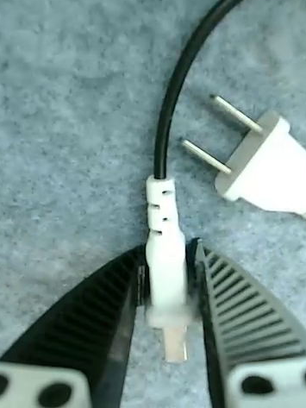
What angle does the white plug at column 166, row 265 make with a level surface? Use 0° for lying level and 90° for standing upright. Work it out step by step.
Ends: upper column 159, row 176; lower column 174, row 362
Axis, lower to upper (right, down, forward): x=-0.08, y=-0.98, z=-0.18
Up: x=-0.10, y=0.39, z=-0.92
Result: 12 deg
